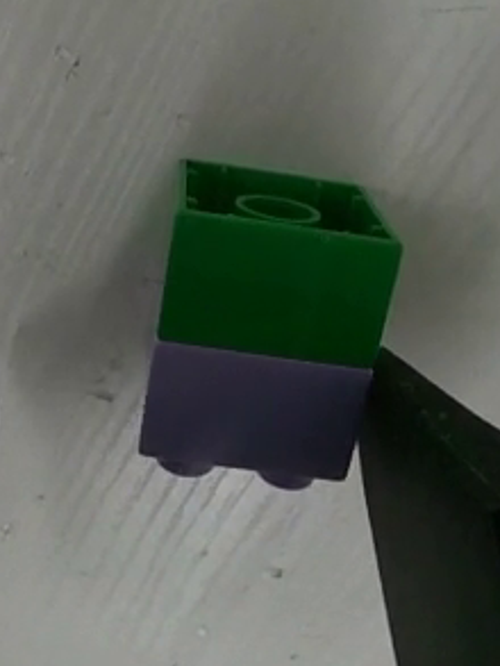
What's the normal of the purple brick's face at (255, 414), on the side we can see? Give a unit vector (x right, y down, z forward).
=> (0.05, 0.42, -0.90)
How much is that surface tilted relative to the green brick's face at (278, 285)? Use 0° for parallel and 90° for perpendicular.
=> 2 degrees
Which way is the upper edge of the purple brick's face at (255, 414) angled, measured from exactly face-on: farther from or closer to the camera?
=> Closer
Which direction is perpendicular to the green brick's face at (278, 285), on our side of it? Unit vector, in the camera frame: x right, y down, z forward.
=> (0.05, 0.39, -0.92)
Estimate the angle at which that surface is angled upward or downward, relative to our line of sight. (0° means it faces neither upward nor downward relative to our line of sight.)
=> 20 degrees down
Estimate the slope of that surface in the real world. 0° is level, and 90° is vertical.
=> 1 degree
